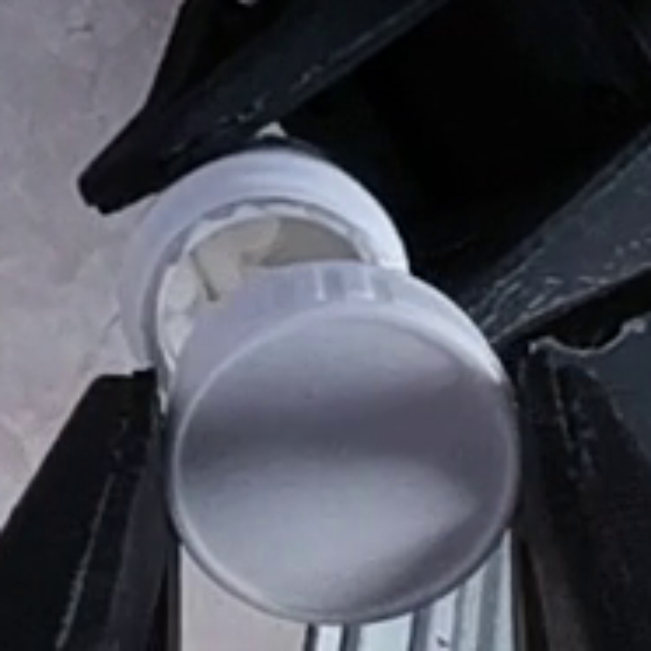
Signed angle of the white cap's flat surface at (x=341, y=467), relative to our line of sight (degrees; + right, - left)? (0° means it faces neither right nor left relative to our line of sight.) 3
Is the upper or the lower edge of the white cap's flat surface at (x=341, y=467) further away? Lower.
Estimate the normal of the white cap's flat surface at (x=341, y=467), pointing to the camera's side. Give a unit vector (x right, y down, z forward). [0.04, 0.30, -0.95]
